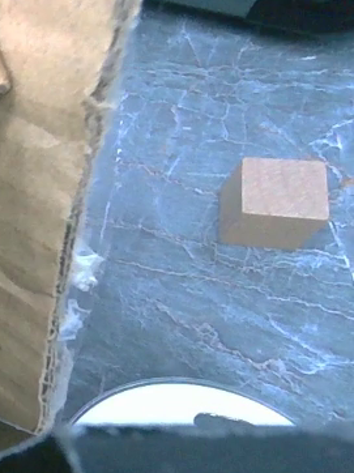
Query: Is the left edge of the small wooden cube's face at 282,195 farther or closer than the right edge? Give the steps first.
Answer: Normal (right, down, forward): x=0.21, y=-0.42, z=-0.88
Result: closer
